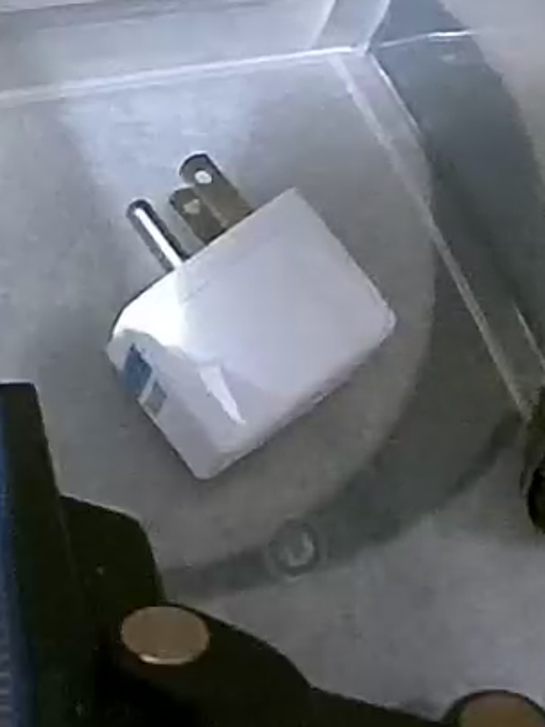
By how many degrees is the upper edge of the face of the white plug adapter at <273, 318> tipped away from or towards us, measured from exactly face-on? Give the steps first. Normal (right, down, forward): (0.32, -0.16, -0.93)
Result: away from us by 12 degrees
